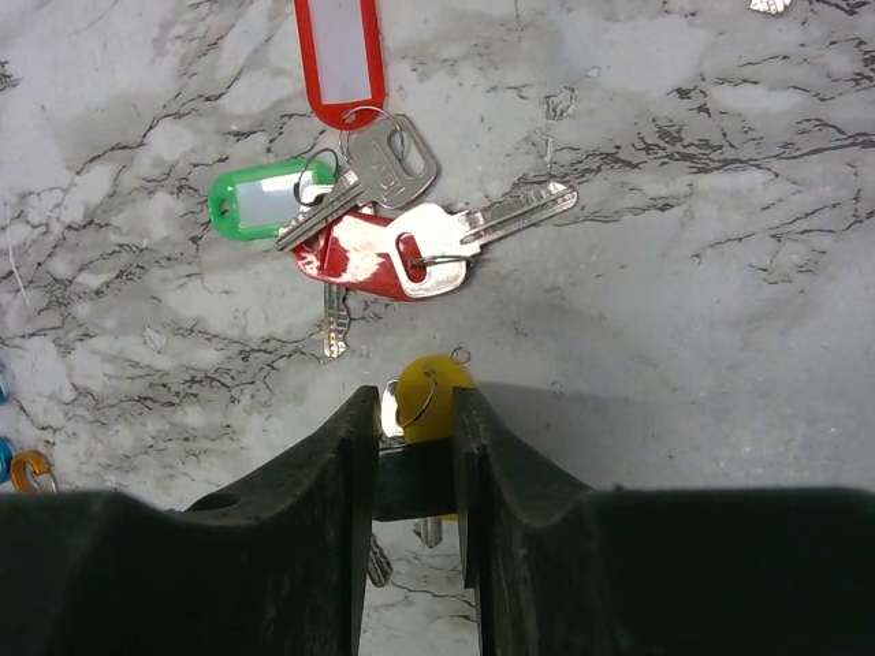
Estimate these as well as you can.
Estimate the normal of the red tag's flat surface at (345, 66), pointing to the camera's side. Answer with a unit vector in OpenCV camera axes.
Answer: (-0.11, 0.09, -0.99)
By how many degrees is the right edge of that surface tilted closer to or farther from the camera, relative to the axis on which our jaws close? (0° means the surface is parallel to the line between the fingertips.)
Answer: closer by 7°
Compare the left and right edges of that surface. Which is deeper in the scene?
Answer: left
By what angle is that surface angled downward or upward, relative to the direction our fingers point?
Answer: up by 45°
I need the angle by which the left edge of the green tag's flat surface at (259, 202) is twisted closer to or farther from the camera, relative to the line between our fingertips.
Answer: farther by 23°
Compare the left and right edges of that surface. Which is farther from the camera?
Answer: left
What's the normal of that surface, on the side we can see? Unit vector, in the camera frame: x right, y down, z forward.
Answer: (-0.39, 0.11, -0.92)
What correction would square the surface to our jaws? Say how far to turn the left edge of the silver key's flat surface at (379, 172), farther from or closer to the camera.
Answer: turn it closer to the camera by 13°
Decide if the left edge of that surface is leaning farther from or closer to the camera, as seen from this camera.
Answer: farther
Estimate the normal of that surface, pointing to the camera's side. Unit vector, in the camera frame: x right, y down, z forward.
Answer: (-0.21, 0.00, -0.98)
